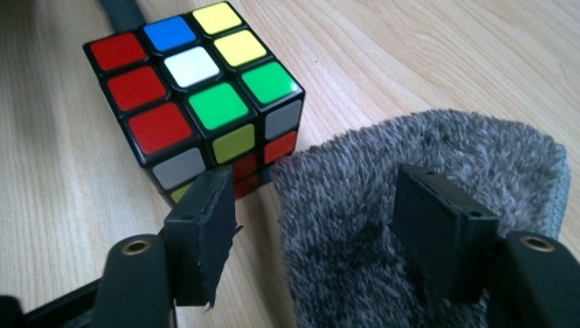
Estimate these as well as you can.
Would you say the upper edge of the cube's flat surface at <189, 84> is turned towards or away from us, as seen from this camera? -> away
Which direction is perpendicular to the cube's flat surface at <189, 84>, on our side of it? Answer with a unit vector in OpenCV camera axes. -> x=0.09, y=-0.44, z=-0.89
